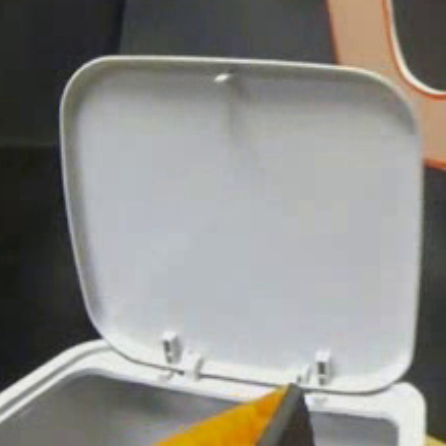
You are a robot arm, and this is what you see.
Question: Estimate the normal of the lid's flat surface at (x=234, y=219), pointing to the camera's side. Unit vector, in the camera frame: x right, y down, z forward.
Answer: x=-0.32, y=0.33, z=-0.89

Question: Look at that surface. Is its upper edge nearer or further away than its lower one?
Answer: Nearer

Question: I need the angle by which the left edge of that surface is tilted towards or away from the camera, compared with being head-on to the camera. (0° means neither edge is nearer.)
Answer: 19 deg away from the camera

